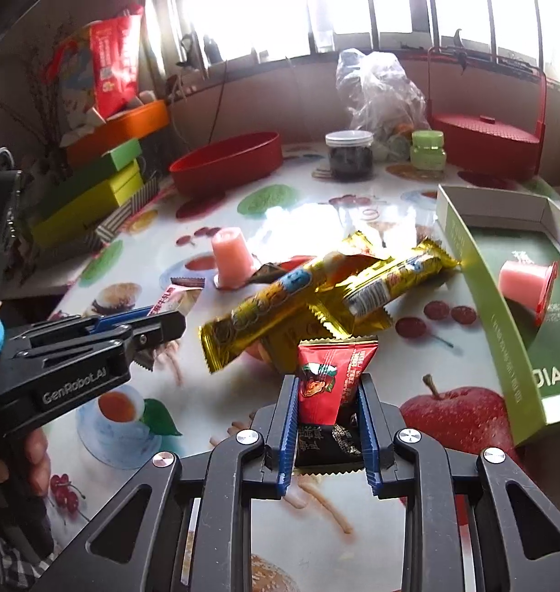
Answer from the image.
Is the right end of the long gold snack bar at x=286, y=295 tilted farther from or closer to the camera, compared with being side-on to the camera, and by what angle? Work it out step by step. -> Ends: right x=375, y=238; left x=199, y=355
Axis, left to right (right, down, forward): x=0.83, y=-0.55, z=0.03
Result: Farther by 3°.
